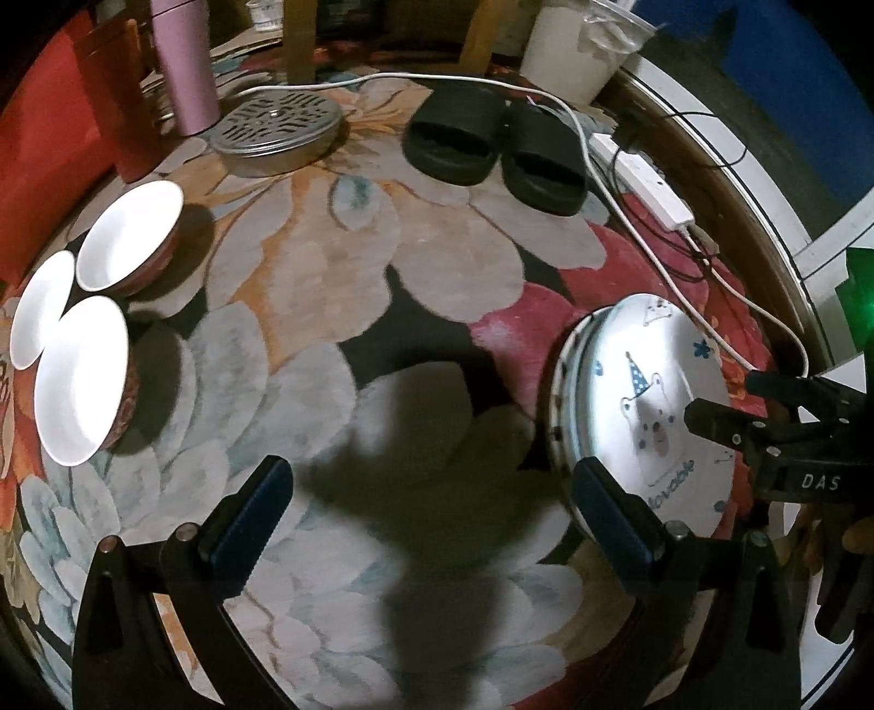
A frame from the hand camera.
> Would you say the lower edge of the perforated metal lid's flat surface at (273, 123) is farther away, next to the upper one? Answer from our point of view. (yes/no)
No.
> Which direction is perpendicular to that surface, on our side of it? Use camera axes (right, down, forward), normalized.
(0.19, -0.38, -0.91)
